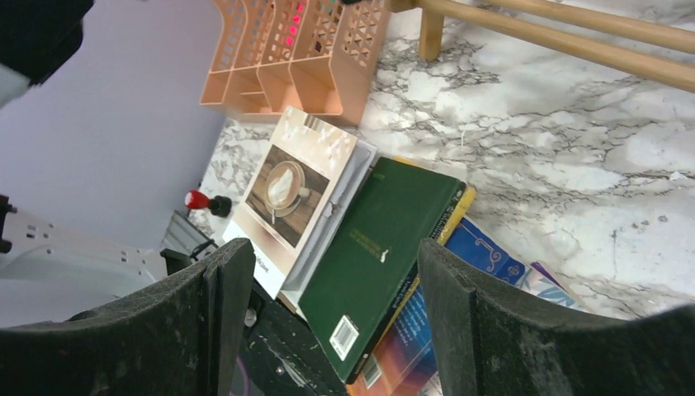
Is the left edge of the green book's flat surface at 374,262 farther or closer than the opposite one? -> farther
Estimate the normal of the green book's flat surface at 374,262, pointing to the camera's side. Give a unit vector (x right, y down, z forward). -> x=-0.77, y=-0.43, z=-0.48
